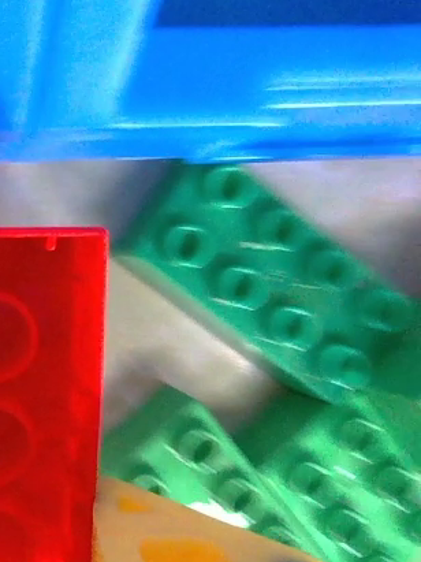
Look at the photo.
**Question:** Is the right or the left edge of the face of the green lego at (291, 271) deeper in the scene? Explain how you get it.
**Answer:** Normal (right, down, forward): [0.43, 0.06, -0.90]
Result: right

